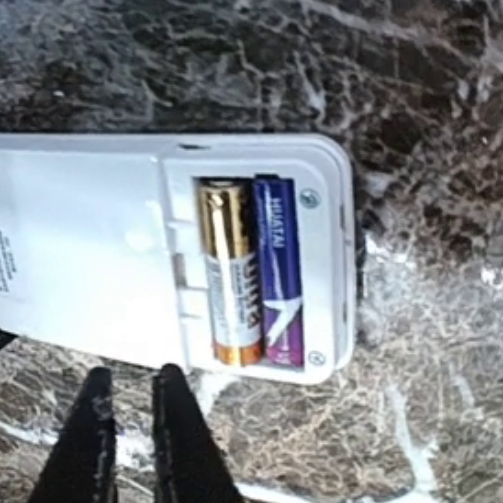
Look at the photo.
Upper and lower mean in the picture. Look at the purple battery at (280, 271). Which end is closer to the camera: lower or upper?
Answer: Upper.
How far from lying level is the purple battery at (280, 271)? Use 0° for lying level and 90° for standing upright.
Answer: 1 degree.
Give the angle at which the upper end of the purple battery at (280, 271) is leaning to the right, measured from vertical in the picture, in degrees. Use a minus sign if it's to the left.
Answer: -4
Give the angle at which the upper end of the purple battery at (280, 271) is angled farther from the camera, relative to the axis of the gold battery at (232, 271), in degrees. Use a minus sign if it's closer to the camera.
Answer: 0
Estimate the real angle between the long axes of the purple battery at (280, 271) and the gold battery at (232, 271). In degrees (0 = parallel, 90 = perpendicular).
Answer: 1 degree.
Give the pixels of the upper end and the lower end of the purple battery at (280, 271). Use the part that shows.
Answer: (272, 175) and (285, 367)
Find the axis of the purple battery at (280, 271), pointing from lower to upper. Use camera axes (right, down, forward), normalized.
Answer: [-0.09, -0.91, -0.41]
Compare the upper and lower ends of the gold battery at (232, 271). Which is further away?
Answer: Lower.
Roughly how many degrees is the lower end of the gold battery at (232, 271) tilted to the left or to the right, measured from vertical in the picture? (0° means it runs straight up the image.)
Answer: Right by 6 degrees.
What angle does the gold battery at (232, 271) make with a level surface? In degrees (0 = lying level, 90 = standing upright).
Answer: 0 degrees.
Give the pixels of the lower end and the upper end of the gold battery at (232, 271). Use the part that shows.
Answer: (241, 365) and (222, 178)
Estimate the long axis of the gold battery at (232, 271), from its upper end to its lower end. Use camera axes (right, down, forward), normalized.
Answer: [0.09, 0.90, 0.42]
